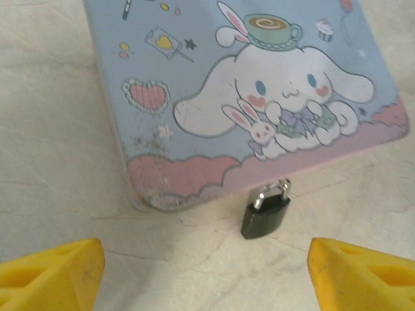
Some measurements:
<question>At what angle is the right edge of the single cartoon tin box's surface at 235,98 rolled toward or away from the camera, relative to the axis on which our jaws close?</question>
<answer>19 degrees away</answer>
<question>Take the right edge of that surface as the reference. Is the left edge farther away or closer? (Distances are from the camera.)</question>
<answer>closer</answer>
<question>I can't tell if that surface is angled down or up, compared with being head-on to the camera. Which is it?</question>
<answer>up</answer>
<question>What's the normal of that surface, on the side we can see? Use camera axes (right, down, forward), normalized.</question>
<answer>x=0.33, y=-0.25, z=-0.91</answer>
